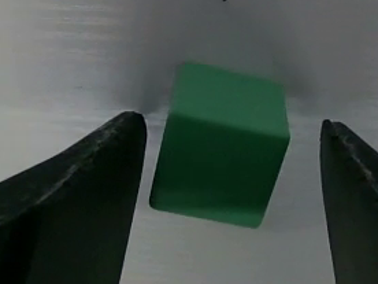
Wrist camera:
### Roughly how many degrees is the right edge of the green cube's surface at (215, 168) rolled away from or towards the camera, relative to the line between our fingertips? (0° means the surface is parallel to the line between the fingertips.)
4° away from the camera

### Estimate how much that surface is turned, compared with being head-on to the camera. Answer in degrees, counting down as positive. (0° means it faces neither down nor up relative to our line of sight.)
32

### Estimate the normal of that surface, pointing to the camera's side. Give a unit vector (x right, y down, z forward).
(-0.04, 0.49, -0.87)

